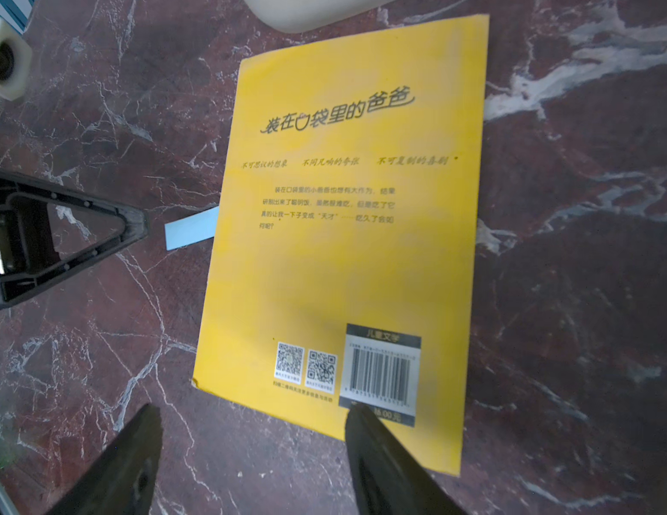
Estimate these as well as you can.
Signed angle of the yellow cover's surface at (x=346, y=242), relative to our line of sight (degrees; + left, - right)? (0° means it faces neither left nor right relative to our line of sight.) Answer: 5
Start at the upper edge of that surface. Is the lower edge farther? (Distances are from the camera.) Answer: nope
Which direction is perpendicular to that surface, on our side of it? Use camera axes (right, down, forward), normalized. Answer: (-0.12, -0.14, -0.98)
